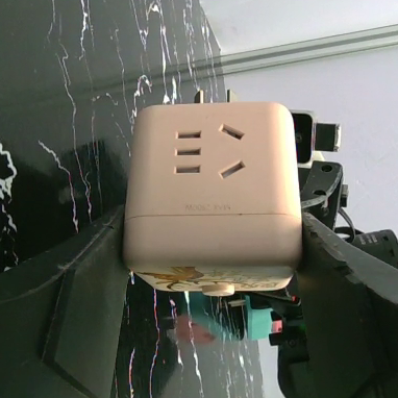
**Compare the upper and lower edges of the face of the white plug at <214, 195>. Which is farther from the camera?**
The upper edge

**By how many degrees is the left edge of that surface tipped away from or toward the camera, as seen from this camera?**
Away from the camera by 3 deg

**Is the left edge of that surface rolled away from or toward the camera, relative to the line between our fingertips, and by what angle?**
Away from the camera by 2 deg

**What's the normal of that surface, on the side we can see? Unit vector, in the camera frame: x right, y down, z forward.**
(-0.08, -0.32, -0.94)

